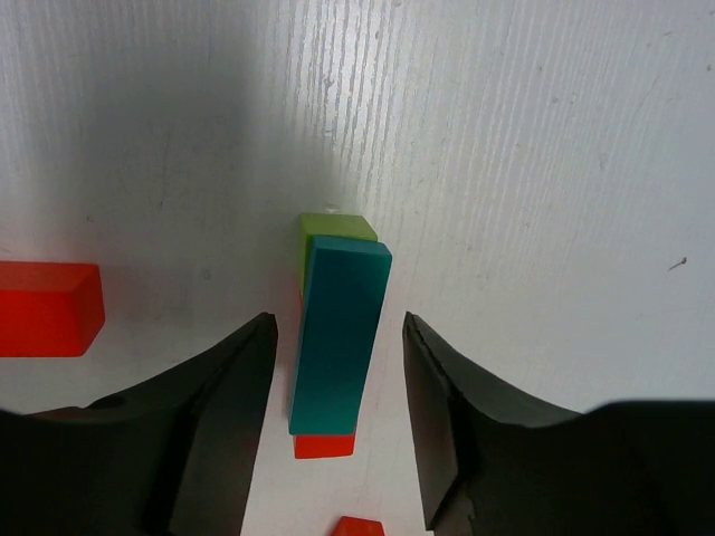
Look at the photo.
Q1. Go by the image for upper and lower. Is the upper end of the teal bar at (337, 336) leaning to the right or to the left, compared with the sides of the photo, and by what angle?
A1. 8° right

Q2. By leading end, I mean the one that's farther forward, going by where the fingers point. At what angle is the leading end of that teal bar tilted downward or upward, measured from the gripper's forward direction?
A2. 61° up

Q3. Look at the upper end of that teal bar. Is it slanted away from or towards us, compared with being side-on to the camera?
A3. towards

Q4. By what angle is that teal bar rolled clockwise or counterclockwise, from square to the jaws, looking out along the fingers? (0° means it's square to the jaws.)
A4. 9° CW

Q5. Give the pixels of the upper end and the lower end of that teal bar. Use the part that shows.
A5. (351, 238) and (321, 439)

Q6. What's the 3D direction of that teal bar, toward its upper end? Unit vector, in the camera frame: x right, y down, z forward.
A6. x=0.15, y=-0.93, z=-0.35

